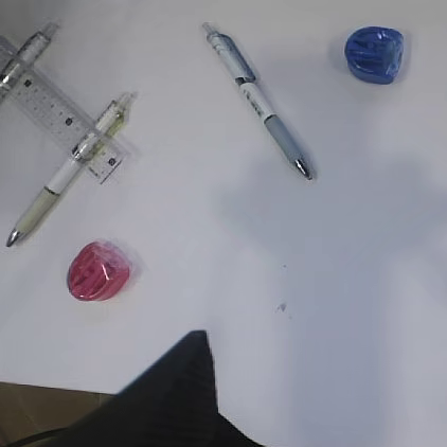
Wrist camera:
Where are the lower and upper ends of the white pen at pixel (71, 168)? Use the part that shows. (9, 247) and (130, 94)
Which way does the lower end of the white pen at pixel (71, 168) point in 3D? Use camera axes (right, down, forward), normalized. [-0.61, 0.79, 0.11]
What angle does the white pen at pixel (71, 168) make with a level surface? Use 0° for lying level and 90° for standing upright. 0 degrees
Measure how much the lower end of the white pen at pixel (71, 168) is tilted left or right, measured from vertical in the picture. left by 39 degrees
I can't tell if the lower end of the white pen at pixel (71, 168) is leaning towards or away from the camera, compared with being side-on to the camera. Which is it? away
